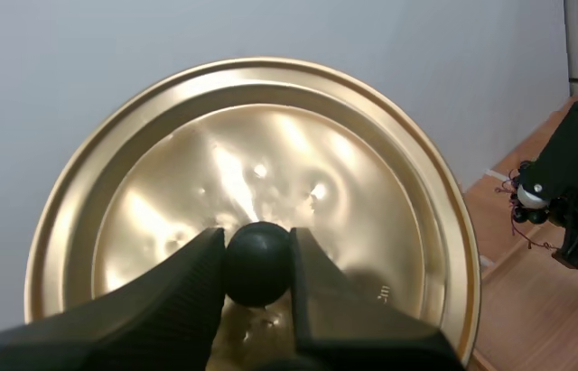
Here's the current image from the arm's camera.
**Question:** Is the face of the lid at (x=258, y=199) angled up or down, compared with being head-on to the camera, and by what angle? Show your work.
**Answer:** Normal (right, down, forward): [-0.02, -0.15, -0.99]
Result: 6° up

